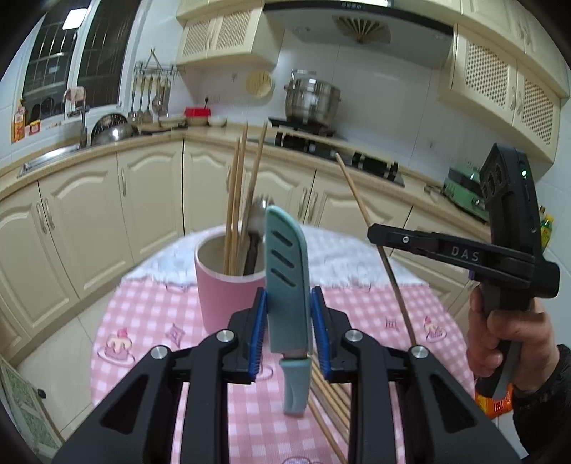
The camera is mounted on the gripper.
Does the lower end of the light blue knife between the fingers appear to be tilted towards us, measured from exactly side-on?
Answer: No
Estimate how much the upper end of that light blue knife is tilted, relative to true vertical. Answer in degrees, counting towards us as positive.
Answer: -20
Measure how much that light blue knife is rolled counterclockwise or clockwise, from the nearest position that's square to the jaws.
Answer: Counterclockwise by 6°
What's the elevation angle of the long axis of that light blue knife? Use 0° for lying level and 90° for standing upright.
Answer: 60°
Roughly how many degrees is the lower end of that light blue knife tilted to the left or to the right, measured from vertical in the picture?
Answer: To the right by 6°
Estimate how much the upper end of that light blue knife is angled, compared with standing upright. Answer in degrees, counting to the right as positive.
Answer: -24
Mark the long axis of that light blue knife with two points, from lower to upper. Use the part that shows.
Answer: (300, 414) and (279, 204)
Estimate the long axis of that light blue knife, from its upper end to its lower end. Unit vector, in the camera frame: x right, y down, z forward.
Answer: x=0.09, y=0.99, z=0.10
